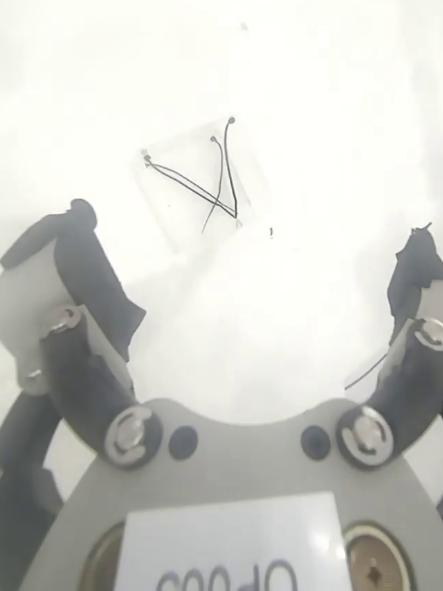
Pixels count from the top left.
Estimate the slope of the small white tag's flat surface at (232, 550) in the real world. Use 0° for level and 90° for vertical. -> 59°.
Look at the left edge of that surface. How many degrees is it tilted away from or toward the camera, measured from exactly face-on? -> 3° away.
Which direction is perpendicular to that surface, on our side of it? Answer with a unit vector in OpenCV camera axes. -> (-0.08, -0.66, -0.75)
